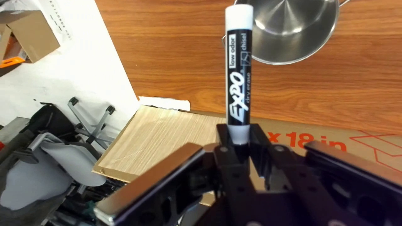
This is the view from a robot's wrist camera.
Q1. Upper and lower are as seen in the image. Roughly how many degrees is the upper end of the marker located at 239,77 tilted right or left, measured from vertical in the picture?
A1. 0°

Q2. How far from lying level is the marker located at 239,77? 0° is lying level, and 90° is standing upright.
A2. 29°

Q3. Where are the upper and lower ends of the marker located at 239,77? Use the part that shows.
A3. 239,4 and 238,144

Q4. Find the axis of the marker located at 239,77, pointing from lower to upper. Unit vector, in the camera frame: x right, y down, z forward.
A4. [-0.03, -0.98, -0.22]

